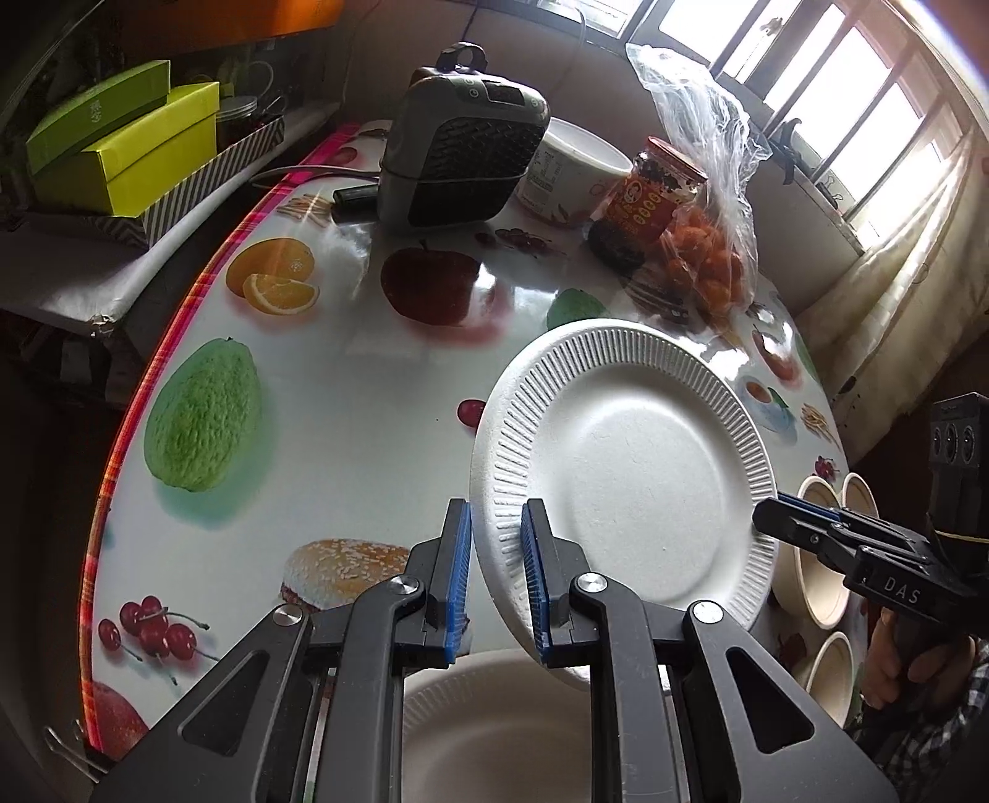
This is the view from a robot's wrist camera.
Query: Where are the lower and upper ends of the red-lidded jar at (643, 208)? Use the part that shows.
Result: (607, 267) and (677, 150)
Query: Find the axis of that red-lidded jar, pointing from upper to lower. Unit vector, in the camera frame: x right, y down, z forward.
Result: (-0.26, 0.52, 0.81)
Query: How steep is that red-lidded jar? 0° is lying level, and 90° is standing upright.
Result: 86 degrees.
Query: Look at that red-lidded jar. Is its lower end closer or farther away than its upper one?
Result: Farther away.
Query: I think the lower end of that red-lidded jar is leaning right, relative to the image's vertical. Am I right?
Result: No.
